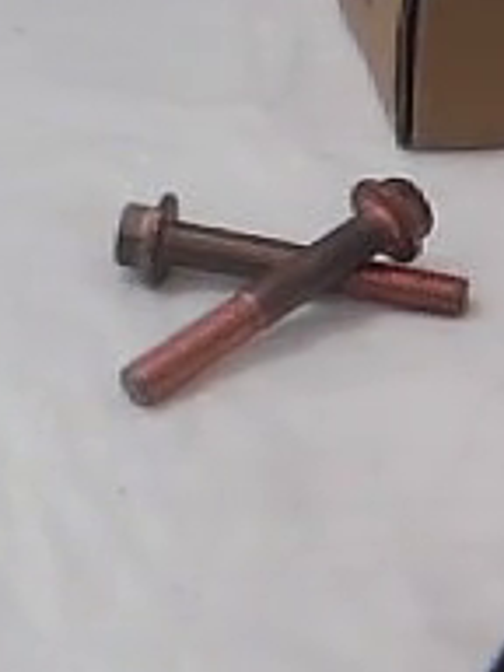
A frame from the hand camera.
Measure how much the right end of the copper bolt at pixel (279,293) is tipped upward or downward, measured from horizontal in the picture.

34 degrees up

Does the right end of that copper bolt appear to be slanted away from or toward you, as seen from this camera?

away

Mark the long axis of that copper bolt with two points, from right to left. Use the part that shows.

(423,197) and (127,393)

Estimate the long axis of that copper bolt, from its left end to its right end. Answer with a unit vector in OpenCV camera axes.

x=0.76, y=-0.54, z=0.37

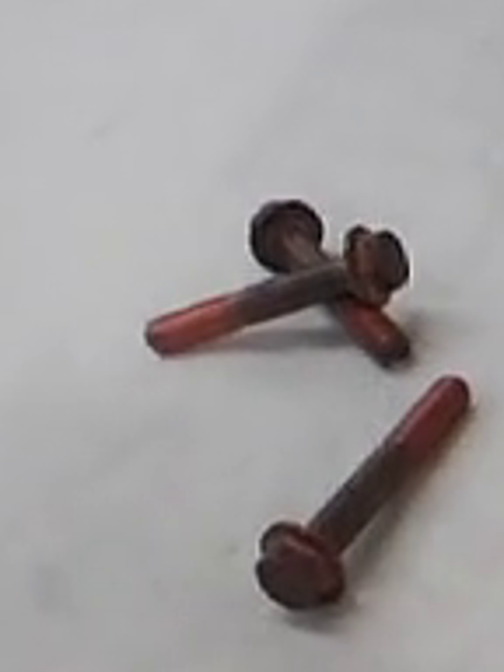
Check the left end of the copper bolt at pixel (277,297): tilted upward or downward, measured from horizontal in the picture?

down

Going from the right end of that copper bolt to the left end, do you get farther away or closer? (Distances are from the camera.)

farther away

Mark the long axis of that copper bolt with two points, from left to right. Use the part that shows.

(147,341) and (405,254)

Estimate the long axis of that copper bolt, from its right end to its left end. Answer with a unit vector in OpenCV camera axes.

x=-0.81, y=0.28, z=0.51

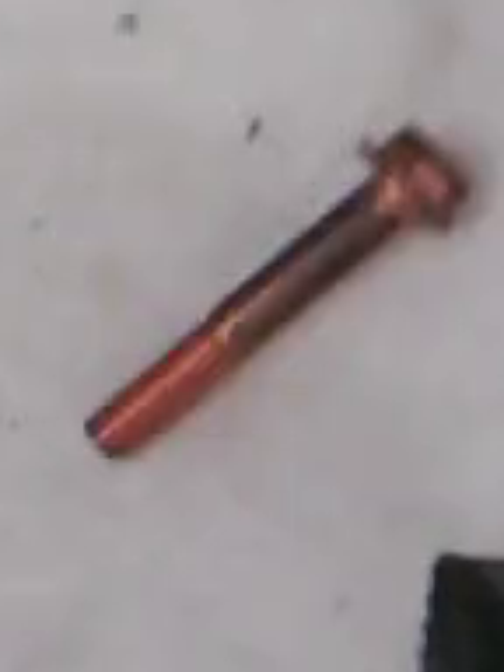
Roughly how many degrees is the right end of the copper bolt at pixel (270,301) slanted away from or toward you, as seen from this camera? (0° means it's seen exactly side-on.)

0 degrees

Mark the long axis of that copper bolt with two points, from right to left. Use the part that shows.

(447,151) and (99,446)

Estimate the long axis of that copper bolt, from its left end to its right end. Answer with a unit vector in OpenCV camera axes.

x=0.76, y=-0.65, z=-0.02

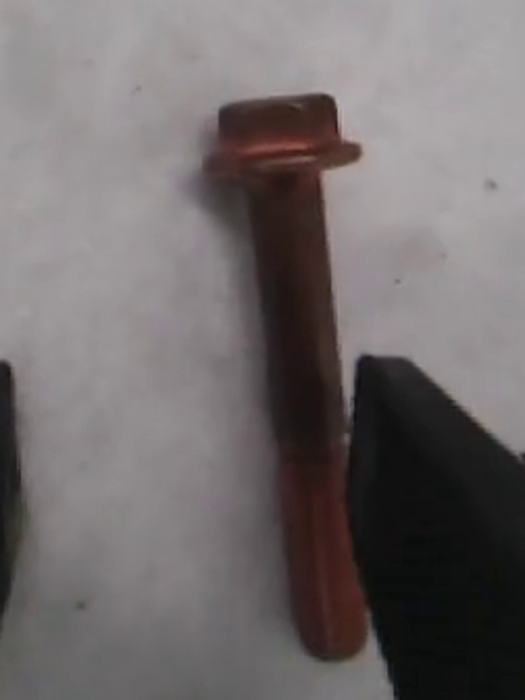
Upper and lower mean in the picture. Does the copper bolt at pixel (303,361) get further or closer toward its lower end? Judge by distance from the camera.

further

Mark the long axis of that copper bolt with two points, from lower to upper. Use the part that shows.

(330,659) and (279,98)

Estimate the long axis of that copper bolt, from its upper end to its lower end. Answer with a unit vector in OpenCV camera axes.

x=0.08, y=0.96, z=0.25

